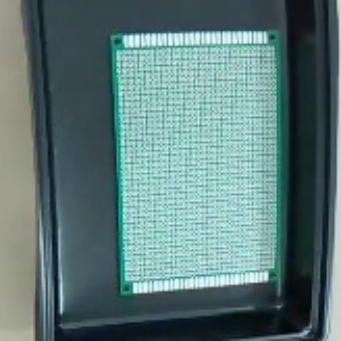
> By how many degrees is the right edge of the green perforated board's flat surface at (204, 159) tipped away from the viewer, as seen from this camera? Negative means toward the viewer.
19
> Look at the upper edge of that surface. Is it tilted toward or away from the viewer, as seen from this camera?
Toward
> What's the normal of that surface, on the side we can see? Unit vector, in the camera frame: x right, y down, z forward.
(0.28, 0.17, -0.95)
